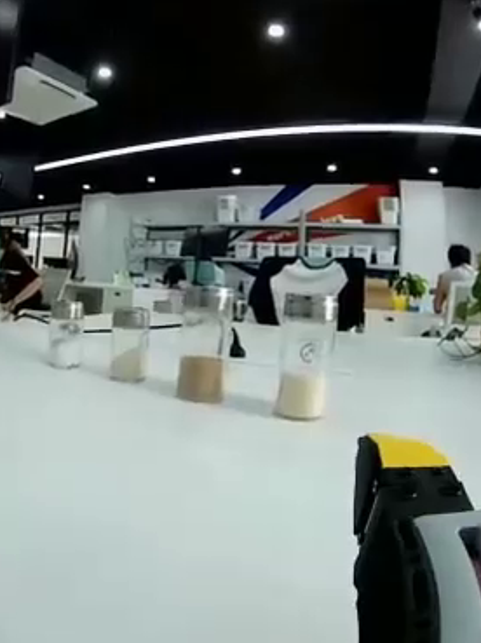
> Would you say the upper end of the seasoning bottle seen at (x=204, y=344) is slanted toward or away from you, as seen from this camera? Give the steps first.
Ends: upper (x=209, y=286); lower (x=197, y=401)
Axis, lower to upper (right, down, forward): [0.10, -0.99, -0.07]
Result: Toward.
